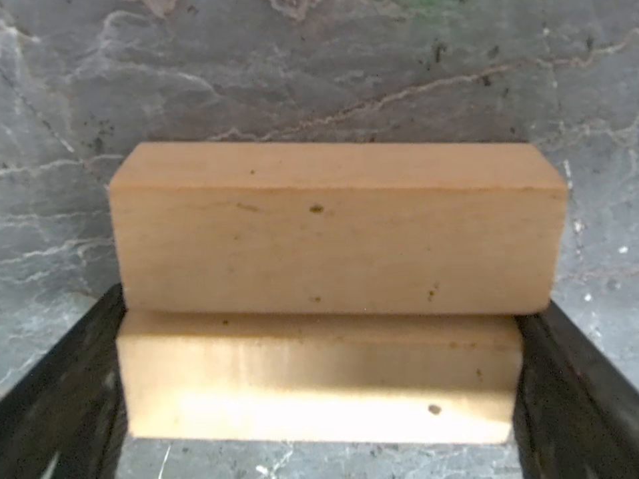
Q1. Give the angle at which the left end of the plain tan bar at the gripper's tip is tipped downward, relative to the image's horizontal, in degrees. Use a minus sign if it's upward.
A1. 0

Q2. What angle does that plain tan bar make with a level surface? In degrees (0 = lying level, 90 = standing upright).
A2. 2°

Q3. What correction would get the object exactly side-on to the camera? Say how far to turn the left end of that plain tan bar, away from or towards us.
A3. Turn it 4° towards us

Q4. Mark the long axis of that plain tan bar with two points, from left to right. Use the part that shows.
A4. (x=109, y=381) and (x=532, y=382)

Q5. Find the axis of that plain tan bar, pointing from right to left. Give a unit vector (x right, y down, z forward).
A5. (-1.00, 0.01, 0.06)

